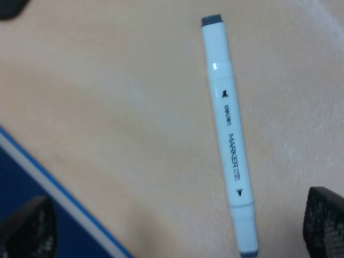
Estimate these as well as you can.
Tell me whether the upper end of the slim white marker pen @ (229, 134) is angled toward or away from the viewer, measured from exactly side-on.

Toward

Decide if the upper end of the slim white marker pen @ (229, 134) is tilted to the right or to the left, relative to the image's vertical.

Left

